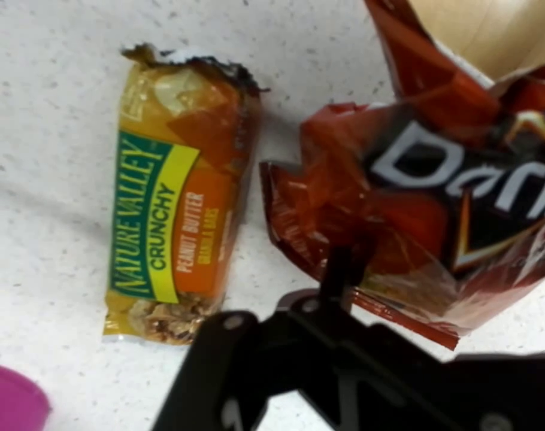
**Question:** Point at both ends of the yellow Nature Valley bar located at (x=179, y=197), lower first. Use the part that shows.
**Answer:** (x=156, y=343) and (x=201, y=54)

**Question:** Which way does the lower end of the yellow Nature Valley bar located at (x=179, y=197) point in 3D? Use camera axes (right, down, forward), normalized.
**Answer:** x=-0.22, y=0.82, z=0.52

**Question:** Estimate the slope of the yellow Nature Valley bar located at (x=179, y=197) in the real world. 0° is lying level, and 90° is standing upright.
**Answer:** 1 deg.

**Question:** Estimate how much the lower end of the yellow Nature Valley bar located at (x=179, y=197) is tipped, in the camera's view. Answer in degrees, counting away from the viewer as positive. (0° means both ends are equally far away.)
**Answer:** 35

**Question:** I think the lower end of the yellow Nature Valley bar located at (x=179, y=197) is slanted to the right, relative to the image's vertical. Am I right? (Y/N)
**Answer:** N

